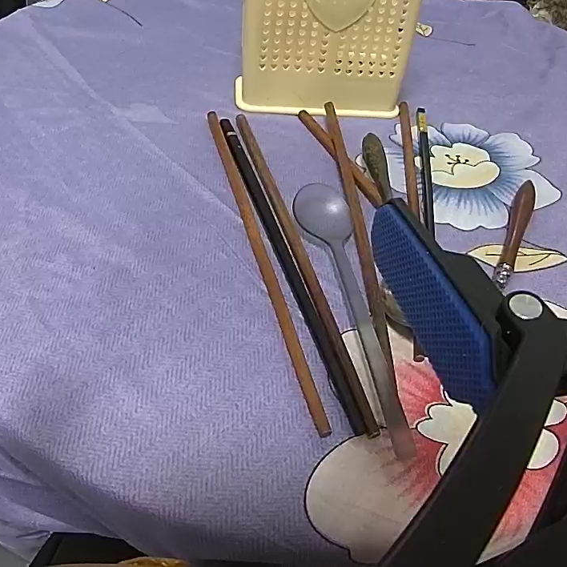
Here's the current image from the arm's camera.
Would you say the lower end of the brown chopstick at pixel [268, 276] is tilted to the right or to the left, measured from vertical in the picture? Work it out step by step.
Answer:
Ends: lower [324, 436]; upper [209, 112]
Result: to the right
